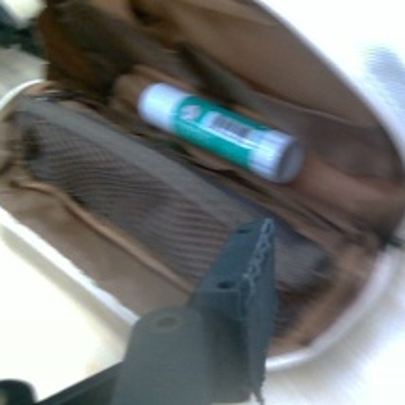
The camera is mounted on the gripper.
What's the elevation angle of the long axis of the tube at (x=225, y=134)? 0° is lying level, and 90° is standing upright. 3 degrees.
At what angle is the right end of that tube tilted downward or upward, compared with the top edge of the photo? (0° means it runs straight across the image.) 24 degrees downward.
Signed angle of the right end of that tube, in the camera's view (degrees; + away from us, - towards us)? -42
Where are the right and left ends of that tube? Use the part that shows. (x=300, y=167) and (x=140, y=97)
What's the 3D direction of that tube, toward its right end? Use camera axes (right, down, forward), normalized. x=0.68, y=0.38, z=-0.63
